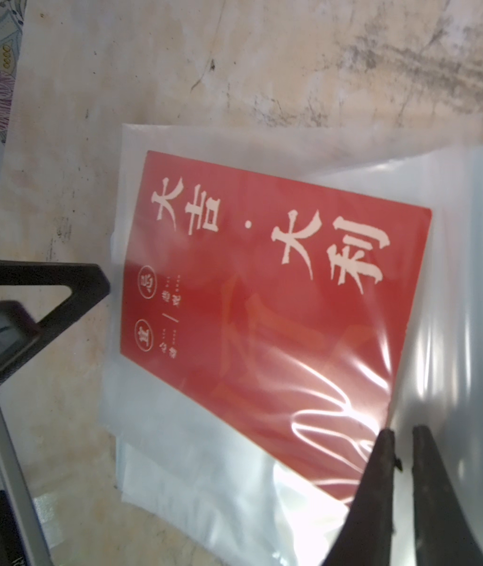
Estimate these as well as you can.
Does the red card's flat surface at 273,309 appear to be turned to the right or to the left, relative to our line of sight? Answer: To the left
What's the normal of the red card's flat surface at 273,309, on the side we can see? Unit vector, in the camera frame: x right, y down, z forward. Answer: x=-0.76, y=0.03, z=-0.65
